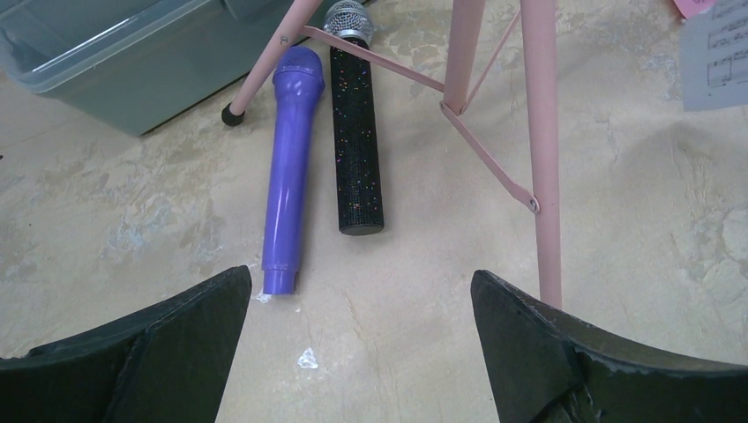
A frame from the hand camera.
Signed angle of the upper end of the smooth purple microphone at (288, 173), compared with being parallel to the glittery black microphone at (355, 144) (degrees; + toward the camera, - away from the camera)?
5
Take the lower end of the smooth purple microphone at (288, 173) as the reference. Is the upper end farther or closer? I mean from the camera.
farther
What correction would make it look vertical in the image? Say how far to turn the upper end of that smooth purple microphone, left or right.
turn it 5 degrees left
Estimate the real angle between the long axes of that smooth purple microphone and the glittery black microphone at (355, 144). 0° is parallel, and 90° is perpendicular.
8 degrees
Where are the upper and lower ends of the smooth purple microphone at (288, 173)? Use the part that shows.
(300, 45) and (278, 295)
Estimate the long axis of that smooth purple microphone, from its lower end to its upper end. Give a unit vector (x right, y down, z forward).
[0.03, -0.98, 0.22]
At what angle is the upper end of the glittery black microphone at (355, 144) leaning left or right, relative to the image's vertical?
4 degrees left
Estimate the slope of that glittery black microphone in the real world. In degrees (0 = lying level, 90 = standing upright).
1 degree
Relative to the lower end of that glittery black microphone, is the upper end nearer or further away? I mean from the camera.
further away
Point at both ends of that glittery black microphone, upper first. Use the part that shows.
(348, 46) and (362, 234)
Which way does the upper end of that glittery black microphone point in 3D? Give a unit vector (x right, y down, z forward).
[-0.08, -0.96, 0.28]
